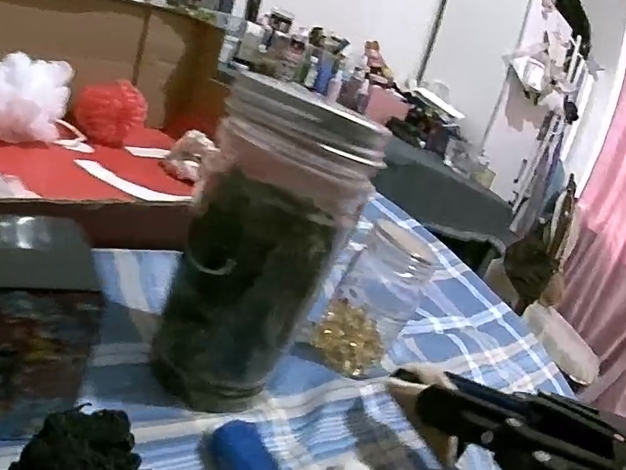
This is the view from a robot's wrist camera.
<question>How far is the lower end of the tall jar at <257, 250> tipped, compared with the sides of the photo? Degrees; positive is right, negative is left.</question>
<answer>-21</answer>
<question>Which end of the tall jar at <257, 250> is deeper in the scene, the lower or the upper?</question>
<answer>Lower.</answer>
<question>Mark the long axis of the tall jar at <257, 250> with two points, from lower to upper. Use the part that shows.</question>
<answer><190, 406> and <313, 91></answer>
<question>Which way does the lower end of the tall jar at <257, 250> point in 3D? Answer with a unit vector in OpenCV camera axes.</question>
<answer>(-0.40, 0.87, 0.30)</answer>
